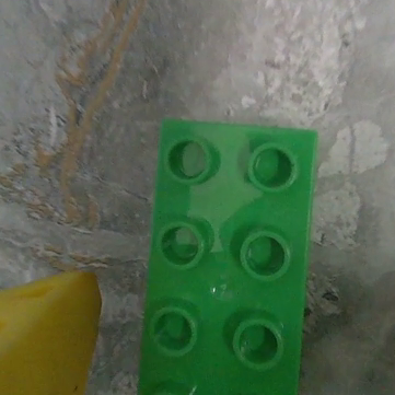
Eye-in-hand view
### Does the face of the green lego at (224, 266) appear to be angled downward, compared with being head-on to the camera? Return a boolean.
True

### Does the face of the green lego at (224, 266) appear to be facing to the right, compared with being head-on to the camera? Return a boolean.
False

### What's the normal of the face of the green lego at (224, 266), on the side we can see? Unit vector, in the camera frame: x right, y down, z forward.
[-0.25, 0.10, -0.96]

